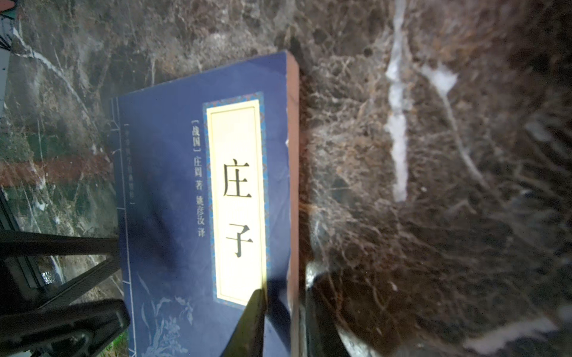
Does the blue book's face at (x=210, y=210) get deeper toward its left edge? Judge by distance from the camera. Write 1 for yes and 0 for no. 1
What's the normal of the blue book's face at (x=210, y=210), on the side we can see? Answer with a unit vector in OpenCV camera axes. x=-0.40, y=0.07, z=-0.91
